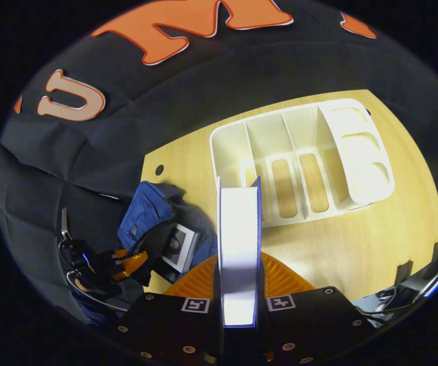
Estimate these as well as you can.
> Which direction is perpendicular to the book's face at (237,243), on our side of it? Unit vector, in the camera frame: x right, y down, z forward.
x=-0.18, y=-0.23, z=-0.96
